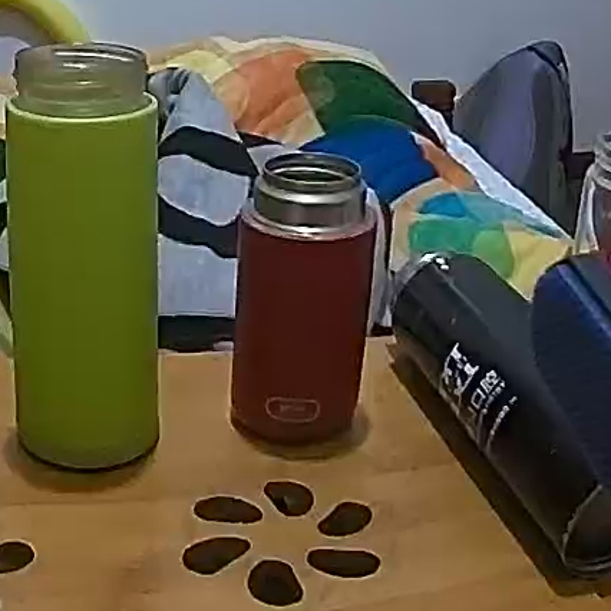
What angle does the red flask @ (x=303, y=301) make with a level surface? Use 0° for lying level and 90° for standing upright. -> 83 degrees
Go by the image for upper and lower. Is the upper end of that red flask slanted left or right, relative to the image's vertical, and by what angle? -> 4 degrees right
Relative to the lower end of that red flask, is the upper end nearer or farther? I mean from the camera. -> Nearer
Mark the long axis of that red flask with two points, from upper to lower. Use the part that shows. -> (x=313, y=153) and (x=291, y=448)
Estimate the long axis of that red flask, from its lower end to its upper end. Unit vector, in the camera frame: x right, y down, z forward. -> x=0.06, y=-0.93, z=-0.36
